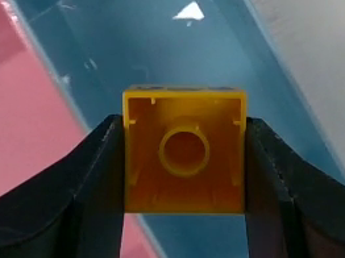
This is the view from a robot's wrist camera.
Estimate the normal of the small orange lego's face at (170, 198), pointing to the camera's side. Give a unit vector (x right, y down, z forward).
(-0.08, 0.13, -0.99)
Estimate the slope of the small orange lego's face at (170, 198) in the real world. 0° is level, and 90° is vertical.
6°
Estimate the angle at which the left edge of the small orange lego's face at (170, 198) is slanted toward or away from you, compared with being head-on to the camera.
5° away
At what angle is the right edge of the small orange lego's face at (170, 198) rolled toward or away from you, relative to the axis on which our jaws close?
2° toward
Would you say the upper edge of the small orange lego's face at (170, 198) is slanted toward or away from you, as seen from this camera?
toward
